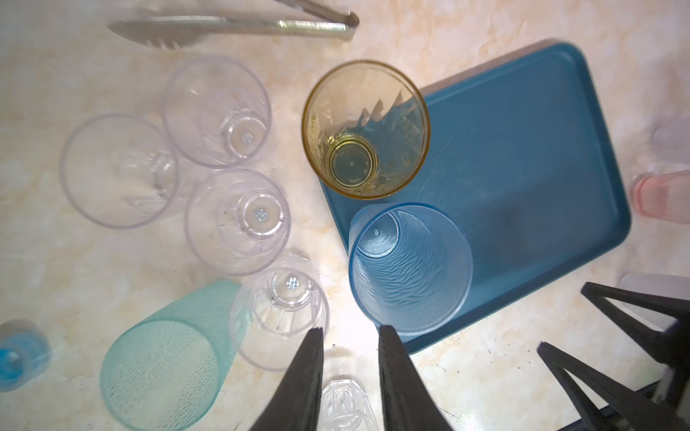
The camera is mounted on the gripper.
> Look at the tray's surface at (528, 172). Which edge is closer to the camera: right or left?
the left edge
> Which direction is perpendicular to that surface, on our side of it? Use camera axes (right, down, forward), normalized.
(0.11, 0.07, -0.99)
